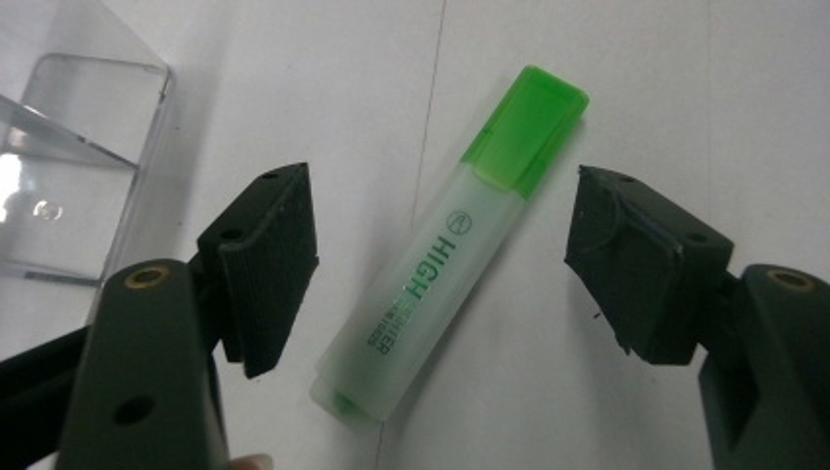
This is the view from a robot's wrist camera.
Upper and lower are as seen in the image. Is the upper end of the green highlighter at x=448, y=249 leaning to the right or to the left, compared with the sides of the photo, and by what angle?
33° to the right

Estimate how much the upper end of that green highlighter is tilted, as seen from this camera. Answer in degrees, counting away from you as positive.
11

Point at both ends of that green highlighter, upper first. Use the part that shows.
x=558, y=77 and x=338, y=419

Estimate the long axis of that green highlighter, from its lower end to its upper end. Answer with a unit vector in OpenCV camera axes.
(0.54, -0.83, 0.14)

